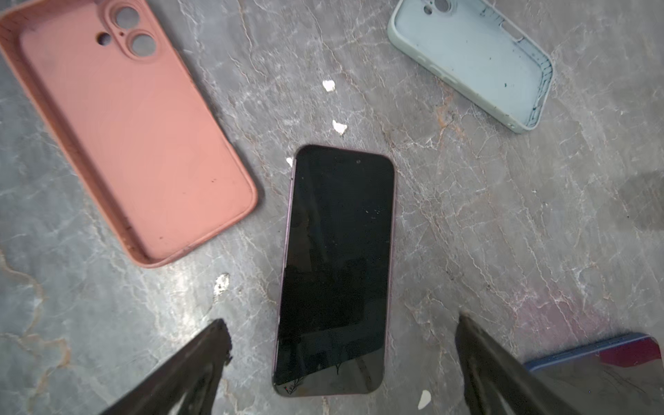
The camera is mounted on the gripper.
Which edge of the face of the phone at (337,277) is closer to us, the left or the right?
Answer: Left.
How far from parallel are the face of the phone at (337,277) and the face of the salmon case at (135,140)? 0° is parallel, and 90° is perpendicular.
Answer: 1°.
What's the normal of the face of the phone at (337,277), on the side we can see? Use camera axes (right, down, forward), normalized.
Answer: (0.19, -0.05, -0.98)
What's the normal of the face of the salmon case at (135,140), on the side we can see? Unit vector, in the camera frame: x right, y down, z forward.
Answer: (0.19, -0.06, -0.98)
